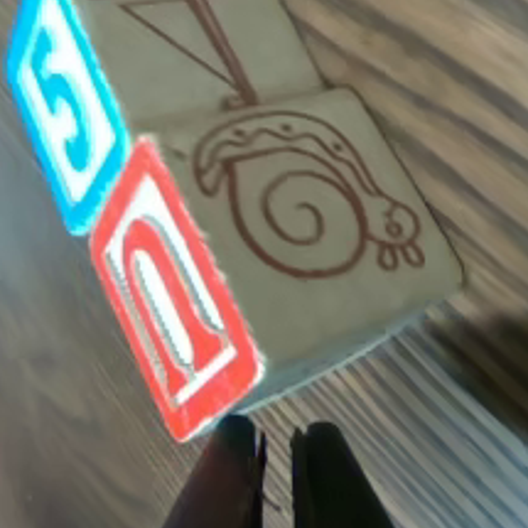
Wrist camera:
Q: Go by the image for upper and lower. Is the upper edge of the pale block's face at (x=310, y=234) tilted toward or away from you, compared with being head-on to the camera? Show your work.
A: Normal (right, down, forward): [0.36, -0.39, -0.85]
Result: away
